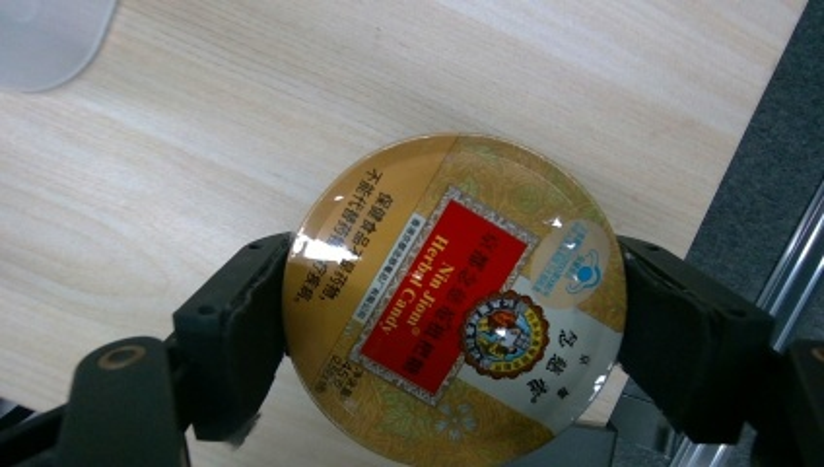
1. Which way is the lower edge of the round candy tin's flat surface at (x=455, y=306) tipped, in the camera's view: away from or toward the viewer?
away
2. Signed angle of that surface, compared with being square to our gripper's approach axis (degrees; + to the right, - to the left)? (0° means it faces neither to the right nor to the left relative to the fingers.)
1
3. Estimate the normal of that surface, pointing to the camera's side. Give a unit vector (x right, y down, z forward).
(0.02, 0.08, -1.00)
